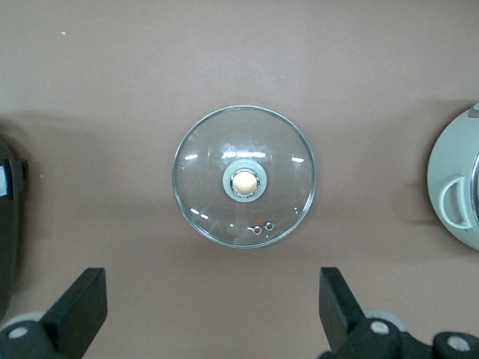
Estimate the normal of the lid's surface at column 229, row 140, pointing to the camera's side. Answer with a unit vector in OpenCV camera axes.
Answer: [-0.01, 0.13, -0.99]
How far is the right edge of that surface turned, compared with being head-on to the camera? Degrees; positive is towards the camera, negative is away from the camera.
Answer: 2
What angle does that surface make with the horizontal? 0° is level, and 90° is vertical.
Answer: 0°
